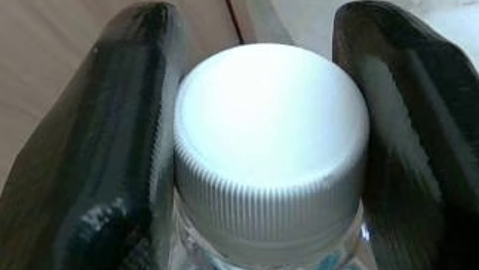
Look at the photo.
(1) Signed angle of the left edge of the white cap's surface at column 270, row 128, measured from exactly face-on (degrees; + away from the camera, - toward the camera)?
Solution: 2
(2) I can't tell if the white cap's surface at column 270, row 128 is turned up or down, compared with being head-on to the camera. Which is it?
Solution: Up.
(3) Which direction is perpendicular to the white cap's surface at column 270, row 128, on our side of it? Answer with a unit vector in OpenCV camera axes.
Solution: x=-0.06, y=-0.63, z=-0.78
